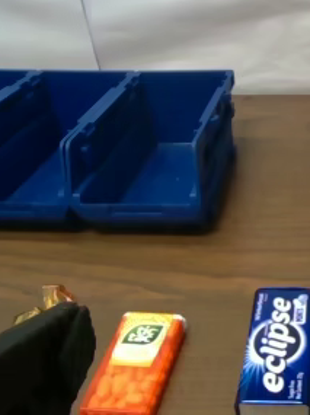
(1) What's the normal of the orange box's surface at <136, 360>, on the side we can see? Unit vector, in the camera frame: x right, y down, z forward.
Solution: [-0.19, -0.78, -0.59]
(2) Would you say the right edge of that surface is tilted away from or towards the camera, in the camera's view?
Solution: towards
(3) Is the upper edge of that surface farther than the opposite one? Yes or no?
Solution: yes
